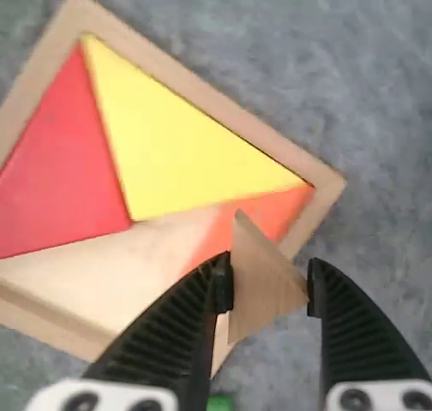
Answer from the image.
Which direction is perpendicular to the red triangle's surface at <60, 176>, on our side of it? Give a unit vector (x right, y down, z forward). x=-0.03, y=0.17, z=-0.98
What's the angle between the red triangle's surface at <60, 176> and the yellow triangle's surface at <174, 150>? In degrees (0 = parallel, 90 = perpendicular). 2 deg
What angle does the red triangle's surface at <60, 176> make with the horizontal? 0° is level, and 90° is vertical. 1 deg
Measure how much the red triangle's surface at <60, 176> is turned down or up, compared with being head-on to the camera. Down by 7 deg
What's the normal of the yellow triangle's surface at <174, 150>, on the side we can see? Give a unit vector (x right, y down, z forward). x=-0.05, y=0.20, z=-0.98
